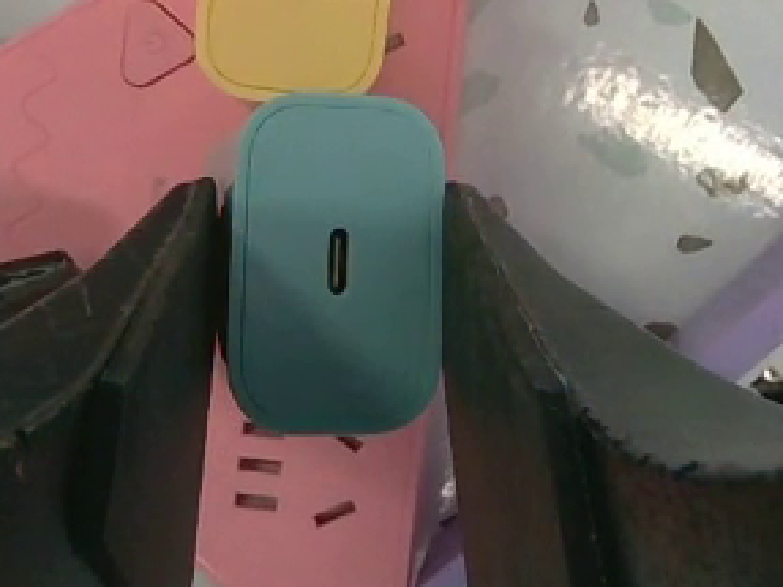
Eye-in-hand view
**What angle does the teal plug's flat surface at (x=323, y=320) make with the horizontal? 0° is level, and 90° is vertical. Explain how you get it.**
Normal (right, down, forward): x=0.14, y=0.16, z=-0.98
Up: x=-0.16, y=0.09, z=-0.98
Result: 18 degrees.

